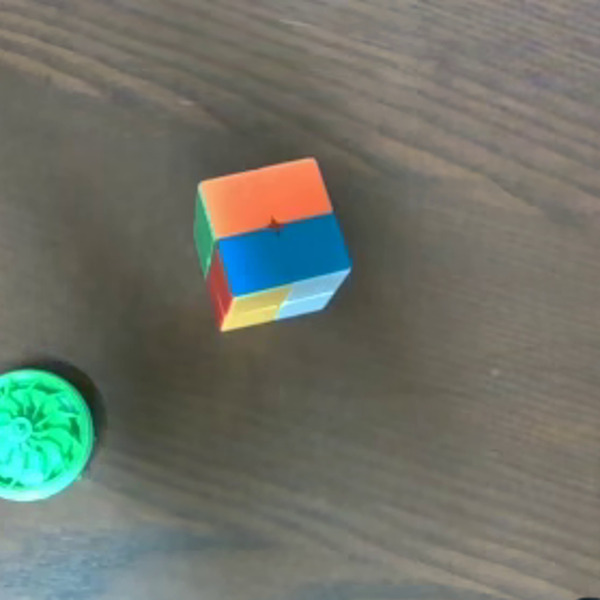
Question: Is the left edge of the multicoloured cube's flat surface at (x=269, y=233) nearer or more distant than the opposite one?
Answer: Nearer

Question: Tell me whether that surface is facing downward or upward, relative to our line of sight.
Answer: Up

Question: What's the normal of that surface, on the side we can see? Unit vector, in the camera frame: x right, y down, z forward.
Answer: [0.20, -0.30, -0.93]

